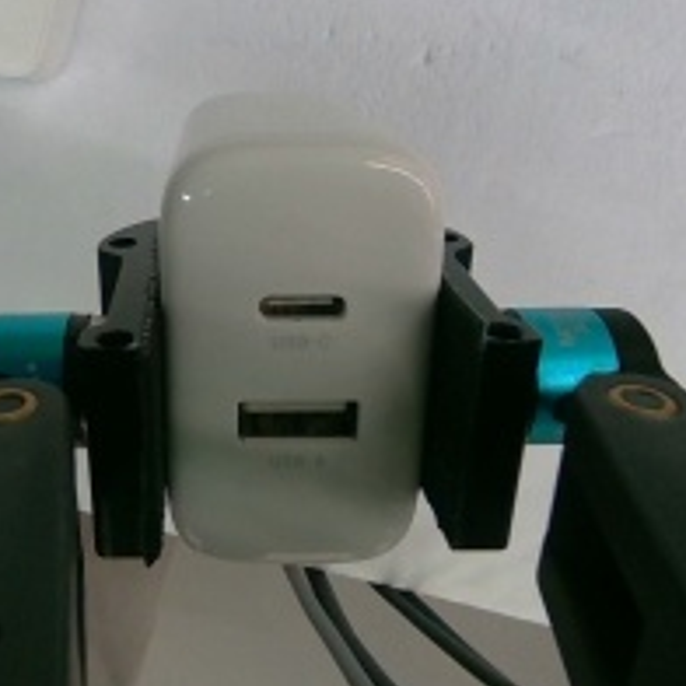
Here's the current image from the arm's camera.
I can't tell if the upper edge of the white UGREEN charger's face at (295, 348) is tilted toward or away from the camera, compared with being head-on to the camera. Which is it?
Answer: Toward.
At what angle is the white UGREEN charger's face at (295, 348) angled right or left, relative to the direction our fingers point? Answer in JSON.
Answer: {"direction": "none", "degrees": 0}
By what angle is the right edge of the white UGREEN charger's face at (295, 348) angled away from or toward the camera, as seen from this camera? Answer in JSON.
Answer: {"direction": "away", "degrees": 7}
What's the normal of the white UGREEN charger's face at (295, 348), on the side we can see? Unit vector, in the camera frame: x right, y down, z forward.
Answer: (0.18, 0.34, -0.92)
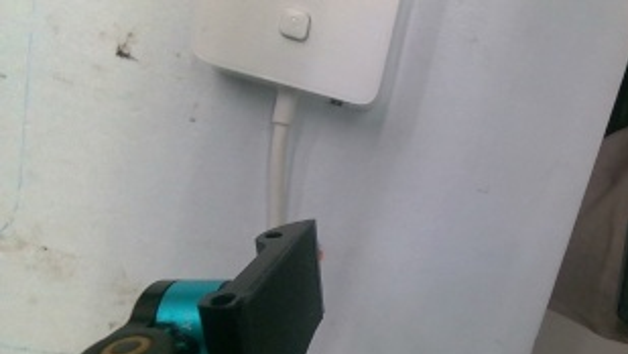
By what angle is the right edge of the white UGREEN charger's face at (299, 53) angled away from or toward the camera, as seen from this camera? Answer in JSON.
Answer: {"direction": "toward", "degrees": 7}
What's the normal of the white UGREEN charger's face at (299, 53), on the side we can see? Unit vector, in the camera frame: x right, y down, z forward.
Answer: (-0.11, 0.05, -0.99)
